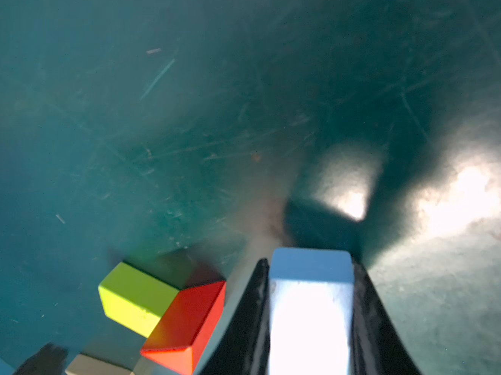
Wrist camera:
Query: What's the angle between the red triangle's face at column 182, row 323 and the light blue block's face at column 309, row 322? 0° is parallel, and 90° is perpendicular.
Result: 78°.
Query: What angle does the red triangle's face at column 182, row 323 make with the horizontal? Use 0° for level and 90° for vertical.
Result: 87°.
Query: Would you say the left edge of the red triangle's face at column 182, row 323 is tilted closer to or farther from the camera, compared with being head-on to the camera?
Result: Farther.
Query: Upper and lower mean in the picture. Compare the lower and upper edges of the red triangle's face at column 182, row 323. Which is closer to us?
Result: Lower.
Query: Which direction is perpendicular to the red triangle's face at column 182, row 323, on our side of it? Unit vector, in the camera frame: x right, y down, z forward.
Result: [-0.42, -0.80, -0.43]
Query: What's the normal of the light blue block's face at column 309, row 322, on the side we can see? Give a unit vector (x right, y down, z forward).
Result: [-0.22, 0.35, -0.91]
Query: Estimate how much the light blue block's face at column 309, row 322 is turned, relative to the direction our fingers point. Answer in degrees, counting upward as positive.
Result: 15
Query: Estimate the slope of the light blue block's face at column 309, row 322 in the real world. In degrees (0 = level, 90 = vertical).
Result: 19°.
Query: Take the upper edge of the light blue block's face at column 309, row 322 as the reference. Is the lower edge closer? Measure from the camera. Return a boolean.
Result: False
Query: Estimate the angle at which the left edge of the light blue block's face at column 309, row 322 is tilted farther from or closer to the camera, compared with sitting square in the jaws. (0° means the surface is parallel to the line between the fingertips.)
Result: 3° farther.
